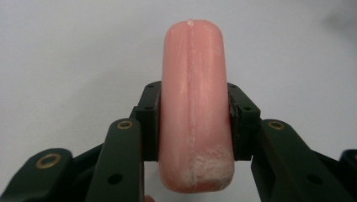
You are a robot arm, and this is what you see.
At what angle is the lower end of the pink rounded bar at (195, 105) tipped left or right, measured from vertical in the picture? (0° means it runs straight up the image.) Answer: 1° right
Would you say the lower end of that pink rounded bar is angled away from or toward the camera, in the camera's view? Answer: Toward
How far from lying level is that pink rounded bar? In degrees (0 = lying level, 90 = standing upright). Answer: 2°
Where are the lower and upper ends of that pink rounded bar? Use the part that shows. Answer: (196, 192) and (193, 19)
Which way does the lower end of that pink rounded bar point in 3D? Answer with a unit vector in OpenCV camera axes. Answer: [-0.01, 0.93, -0.36]
